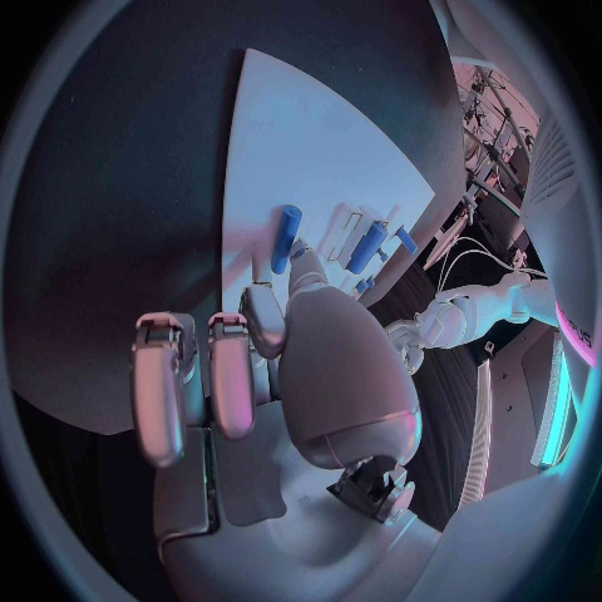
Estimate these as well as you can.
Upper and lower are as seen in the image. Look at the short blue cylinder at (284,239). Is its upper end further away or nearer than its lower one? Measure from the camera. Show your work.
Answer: Ends: upper (293,206); lower (275,272)
Axis, lower to upper (right, down, forward): [0.33, -0.57, -0.75]
Result: nearer
